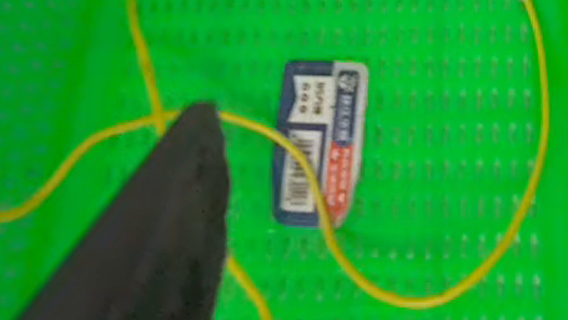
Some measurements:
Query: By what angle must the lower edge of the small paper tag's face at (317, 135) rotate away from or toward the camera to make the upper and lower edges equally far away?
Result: Turn it 10° away from the camera
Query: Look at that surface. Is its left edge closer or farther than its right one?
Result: Farther
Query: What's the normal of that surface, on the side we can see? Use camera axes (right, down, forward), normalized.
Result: [-0.18, -0.15, -0.97]
